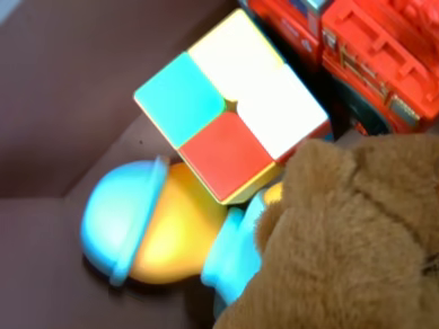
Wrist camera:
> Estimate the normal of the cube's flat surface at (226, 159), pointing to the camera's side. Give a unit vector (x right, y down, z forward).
x=-0.34, y=-0.09, z=-0.94
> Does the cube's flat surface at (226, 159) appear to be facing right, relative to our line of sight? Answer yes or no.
no
